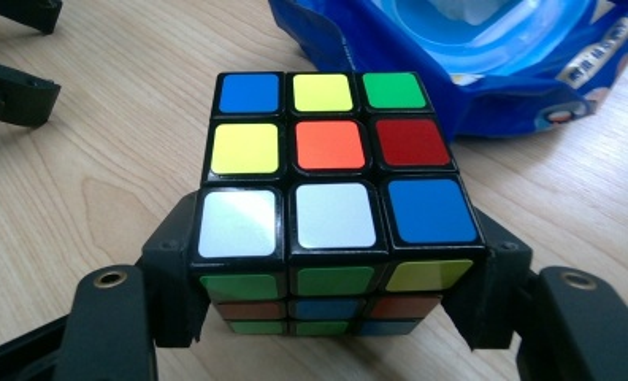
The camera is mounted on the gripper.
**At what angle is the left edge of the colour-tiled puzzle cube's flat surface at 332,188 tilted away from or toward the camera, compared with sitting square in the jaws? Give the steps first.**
Normal (right, down, forward): [0.03, -0.55, -0.83]
Line between the fingertips: [1.00, 0.01, 0.07]
Result: Away from the camera by 2 degrees.

